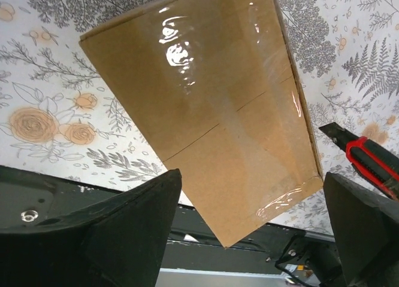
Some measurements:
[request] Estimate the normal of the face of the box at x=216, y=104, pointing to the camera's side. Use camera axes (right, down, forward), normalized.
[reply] [0.21, 0.42, -0.88]
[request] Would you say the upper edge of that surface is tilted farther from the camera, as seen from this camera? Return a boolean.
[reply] False
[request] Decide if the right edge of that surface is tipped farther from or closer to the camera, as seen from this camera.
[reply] Farther.
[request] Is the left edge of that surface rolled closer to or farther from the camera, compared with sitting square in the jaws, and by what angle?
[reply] Closer by 23 degrees.
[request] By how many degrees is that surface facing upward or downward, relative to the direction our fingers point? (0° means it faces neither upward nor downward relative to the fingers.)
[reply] Up by 23 degrees.
